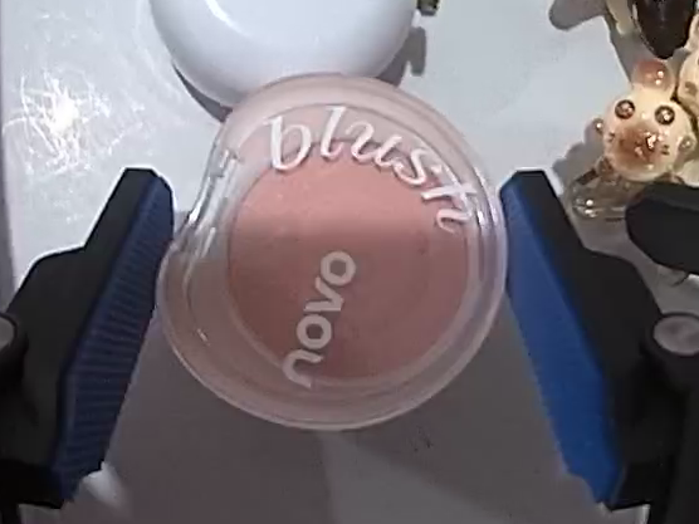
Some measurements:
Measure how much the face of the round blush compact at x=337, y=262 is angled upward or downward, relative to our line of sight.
Down by 1°.
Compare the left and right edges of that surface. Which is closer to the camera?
Left.
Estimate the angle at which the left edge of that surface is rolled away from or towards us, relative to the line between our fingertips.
Towards by 9°.
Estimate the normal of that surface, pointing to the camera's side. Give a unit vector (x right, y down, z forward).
(0.19, 0.01, -0.98)
